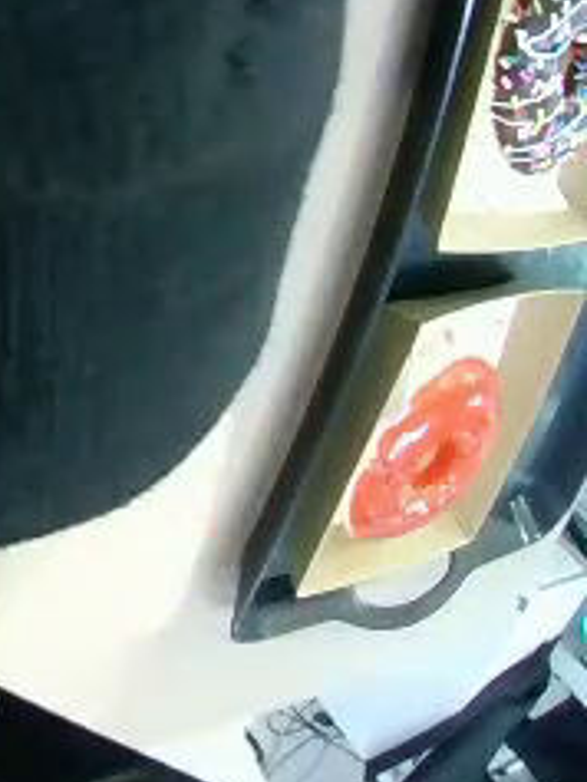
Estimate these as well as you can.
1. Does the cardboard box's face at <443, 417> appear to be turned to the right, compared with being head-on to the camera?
Yes.
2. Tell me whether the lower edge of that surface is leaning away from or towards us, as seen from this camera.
Away from us.
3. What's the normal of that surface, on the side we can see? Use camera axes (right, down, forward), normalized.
[0.65, 0.49, -0.58]
